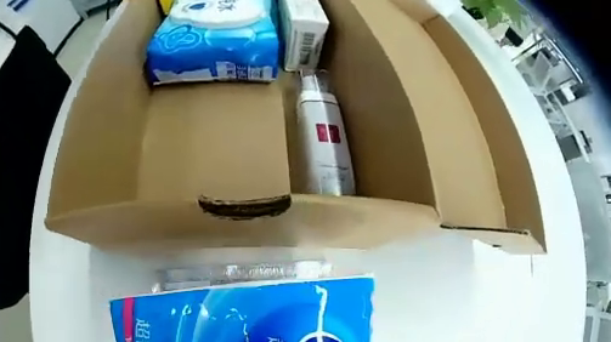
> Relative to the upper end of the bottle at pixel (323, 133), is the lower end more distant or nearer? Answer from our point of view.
Nearer.
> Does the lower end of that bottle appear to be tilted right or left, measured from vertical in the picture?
Right.
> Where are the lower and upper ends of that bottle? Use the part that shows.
(334, 196) and (306, 72)
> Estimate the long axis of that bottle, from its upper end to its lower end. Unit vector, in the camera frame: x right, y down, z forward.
(0.10, 0.88, -0.46)
